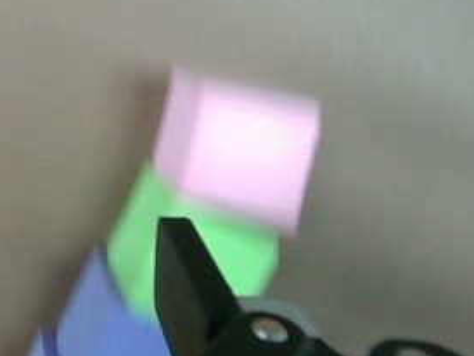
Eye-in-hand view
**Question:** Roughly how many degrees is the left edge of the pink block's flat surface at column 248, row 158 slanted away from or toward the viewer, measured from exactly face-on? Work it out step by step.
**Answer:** Normal (right, down, forward): (0.29, 0.27, -0.92)
Result: 19° toward.

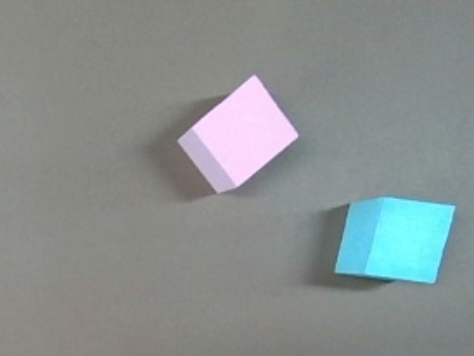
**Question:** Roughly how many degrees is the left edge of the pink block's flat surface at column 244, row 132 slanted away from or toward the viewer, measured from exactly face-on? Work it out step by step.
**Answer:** Normal (right, down, forward): (0.27, -0.12, -0.96)
Result: 16° toward.

